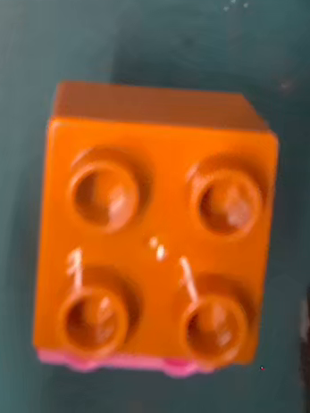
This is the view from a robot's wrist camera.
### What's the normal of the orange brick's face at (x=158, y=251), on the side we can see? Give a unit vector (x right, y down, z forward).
[0.13, 0.34, -0.93]

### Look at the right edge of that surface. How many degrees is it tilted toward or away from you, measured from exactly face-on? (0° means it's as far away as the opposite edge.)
Away by 8 degrees.

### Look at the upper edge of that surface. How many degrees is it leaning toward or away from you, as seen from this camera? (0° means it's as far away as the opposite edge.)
Toward by 23 degrees.

